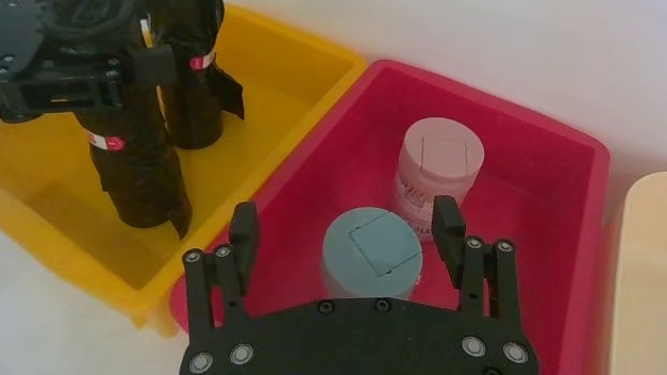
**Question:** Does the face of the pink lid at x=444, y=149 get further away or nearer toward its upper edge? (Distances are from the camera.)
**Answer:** Further away.

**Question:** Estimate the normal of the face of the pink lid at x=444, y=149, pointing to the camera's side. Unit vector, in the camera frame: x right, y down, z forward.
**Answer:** [0.04, -0.55, -0.84]

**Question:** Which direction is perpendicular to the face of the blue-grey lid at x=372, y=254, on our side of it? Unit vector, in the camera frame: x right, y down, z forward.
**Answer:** [0.05, -0.54, -0.84]

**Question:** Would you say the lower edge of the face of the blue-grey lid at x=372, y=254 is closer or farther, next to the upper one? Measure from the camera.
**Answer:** Closer.

